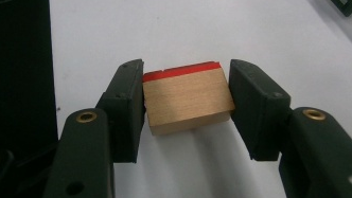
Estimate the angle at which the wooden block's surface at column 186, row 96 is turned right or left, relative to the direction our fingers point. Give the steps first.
Normal (right, down, forward): (0.05, -0.35, -0.93)
Fingers: (-0.03, -0.37, 0.93)
Result: 1° right.
